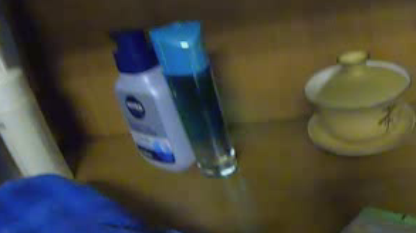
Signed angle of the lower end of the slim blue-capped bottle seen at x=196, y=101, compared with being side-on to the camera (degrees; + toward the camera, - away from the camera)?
-28

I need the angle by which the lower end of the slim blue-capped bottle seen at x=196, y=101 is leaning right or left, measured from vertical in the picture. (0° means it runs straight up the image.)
right by 19°

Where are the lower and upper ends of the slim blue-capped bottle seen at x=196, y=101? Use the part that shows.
x=224, y=177 and x=172, y=23

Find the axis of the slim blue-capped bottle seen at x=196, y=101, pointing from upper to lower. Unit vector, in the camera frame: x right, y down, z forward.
x=0.24, y=0.84, z=0.49

